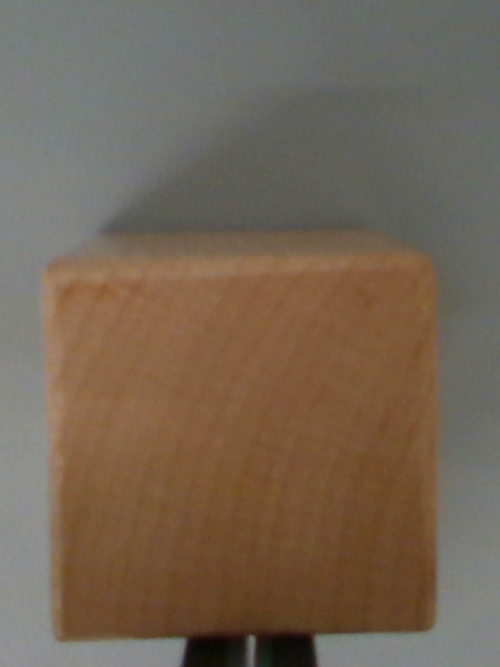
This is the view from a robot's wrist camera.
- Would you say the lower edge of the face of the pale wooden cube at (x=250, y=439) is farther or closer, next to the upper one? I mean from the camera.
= Farther
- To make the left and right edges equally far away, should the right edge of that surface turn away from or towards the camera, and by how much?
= Turn it 1° towards the camera
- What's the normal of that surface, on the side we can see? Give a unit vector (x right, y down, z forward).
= x=0.01, y=0.20, z=-0.98
